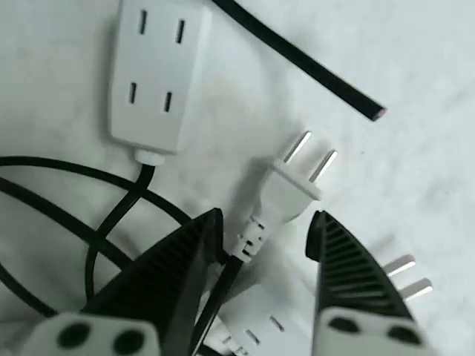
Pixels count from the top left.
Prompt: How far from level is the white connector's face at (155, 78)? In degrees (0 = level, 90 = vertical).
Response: 1°

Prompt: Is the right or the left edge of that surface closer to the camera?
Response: right

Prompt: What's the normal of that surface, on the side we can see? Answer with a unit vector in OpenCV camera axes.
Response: x=-0.08, y=0.24, z=-0.97

